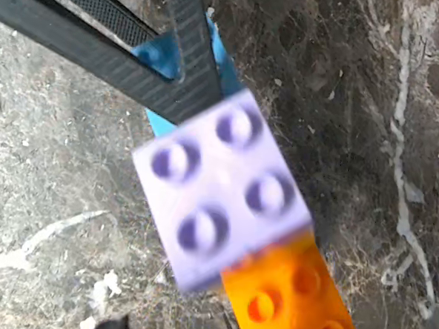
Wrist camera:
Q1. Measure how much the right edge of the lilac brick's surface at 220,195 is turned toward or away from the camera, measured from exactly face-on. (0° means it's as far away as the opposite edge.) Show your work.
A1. Normal (right, down, forward): x=-0.05, y=0.00, z=-1.00
Result: Toward the camera by 3°

